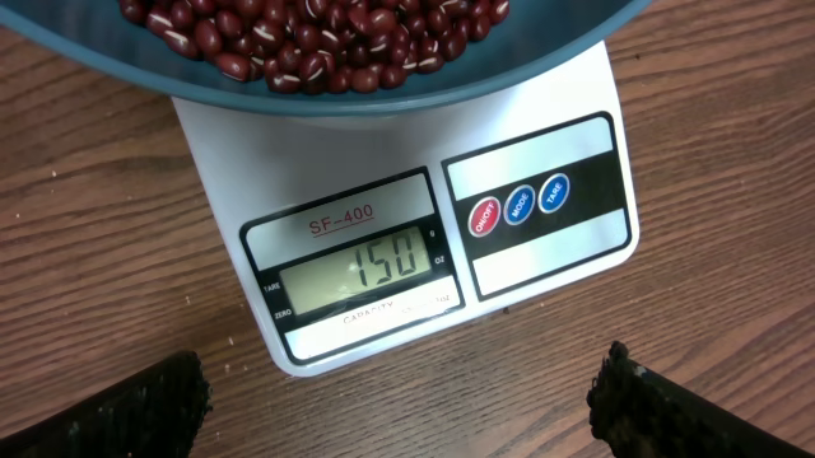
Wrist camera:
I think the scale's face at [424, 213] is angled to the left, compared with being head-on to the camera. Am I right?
no
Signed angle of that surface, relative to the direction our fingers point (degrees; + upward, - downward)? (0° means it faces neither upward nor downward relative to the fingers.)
16
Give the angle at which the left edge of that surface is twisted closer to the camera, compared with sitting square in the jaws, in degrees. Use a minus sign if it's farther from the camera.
10
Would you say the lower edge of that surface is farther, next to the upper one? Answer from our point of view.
yes
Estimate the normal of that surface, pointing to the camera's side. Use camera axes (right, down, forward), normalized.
[0.17, 0.18, -0.97]
